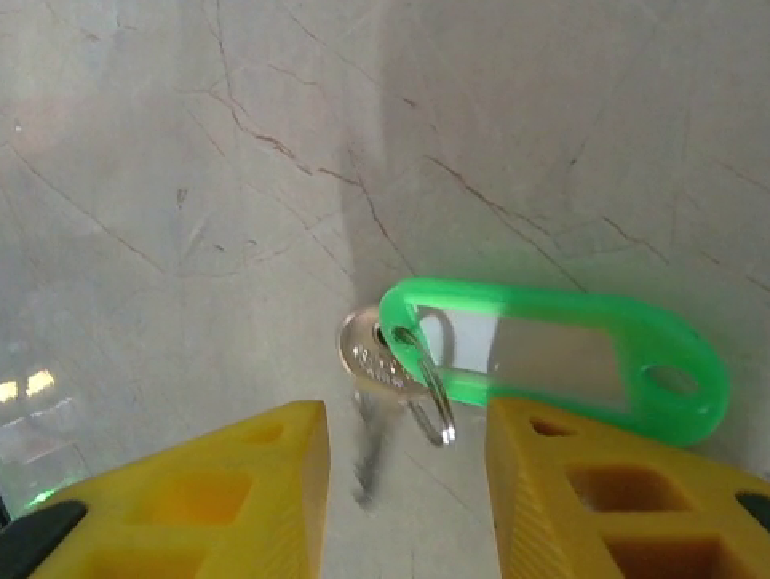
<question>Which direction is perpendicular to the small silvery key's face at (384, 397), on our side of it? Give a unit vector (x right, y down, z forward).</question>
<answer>x=-0.64, y=0.26, z=-0.72</answer>
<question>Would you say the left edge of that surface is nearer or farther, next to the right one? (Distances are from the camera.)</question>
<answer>farther</answer>
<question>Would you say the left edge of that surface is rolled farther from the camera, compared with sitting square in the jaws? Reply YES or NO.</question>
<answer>YES</answer>
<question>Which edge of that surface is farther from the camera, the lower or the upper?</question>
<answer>lower</answer>
